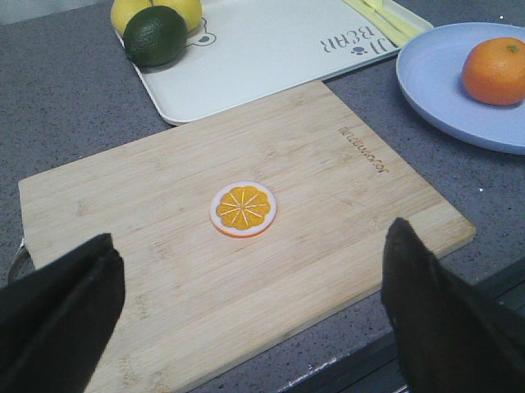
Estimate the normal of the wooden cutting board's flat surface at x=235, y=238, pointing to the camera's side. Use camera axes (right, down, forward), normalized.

[-0.04, -0.62, -0.78]

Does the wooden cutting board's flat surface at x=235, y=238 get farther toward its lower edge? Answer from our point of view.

nope

